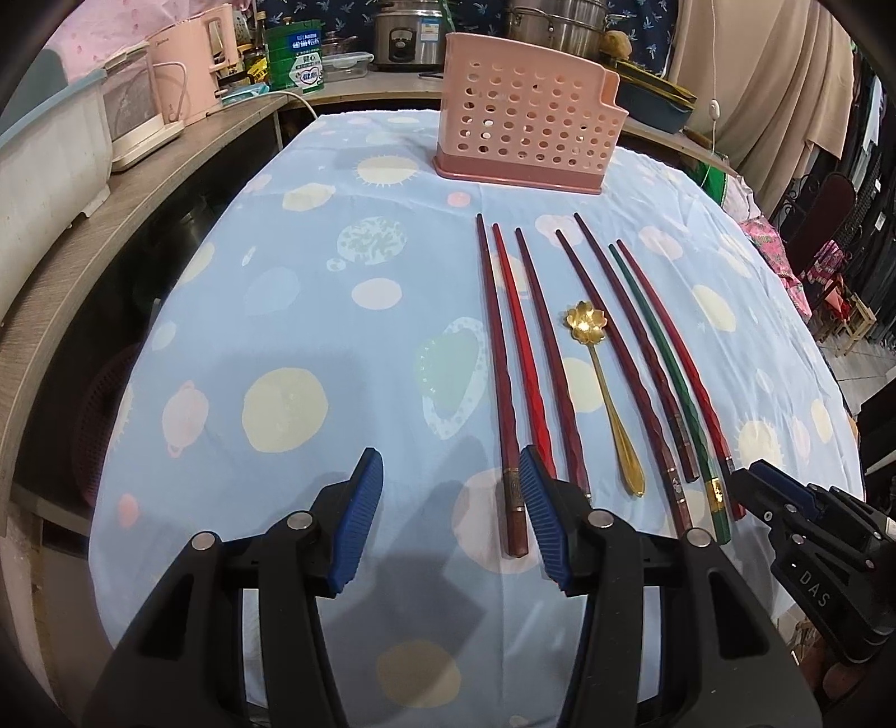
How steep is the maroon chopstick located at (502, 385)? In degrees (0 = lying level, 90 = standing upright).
0 degrees

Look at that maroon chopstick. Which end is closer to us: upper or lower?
the lower end

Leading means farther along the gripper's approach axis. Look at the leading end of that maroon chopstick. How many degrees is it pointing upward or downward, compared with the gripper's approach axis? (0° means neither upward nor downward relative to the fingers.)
upward by 41 degrees

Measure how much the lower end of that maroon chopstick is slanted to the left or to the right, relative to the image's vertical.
to the right by 6 degrees

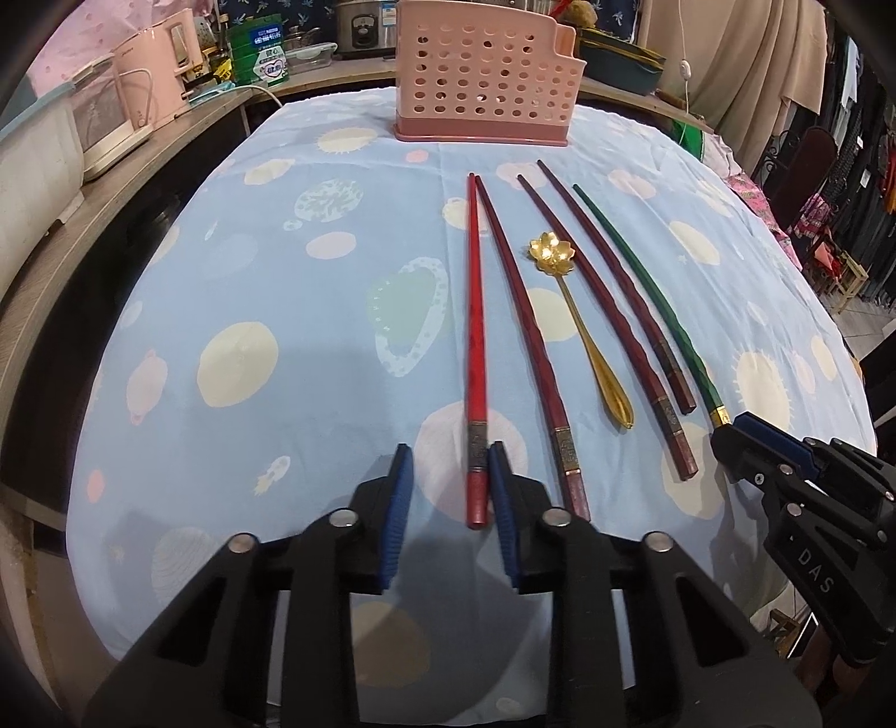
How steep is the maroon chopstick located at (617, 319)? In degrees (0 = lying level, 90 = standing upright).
1 degree

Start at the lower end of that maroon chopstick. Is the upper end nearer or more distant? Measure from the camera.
more distant

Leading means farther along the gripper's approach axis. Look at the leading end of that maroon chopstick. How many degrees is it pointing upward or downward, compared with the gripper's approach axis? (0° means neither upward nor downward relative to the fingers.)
upward by 43 degrees

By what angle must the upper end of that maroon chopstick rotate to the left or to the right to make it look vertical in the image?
turn it to the right by 30 degrees

